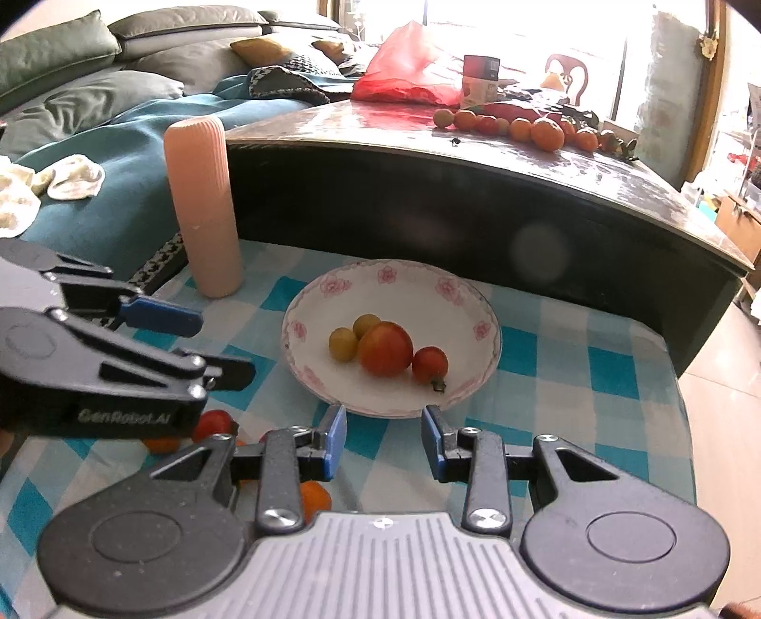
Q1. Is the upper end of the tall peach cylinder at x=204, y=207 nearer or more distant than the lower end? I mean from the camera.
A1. nearer

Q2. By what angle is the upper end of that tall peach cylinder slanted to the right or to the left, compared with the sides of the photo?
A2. to the left by 11°

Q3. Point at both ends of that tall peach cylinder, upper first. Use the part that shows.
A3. x=191, y=118 and x=225, y=295

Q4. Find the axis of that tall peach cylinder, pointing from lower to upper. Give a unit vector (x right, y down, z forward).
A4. x=0.06, y=-0.76, z=-0.65

